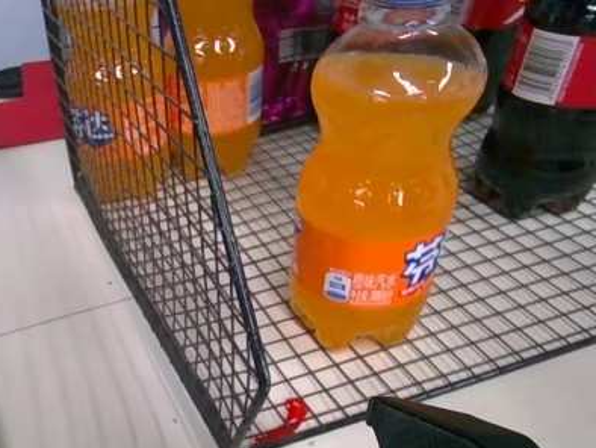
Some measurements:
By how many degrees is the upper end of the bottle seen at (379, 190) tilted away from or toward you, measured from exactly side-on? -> 22 deg toward me
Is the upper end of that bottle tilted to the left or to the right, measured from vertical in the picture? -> To the right
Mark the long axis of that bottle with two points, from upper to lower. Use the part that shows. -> (410, 2) and (352, 351)
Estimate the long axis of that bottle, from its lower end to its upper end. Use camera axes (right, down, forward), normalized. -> x=0.05, y=-0.91, z=-0.41
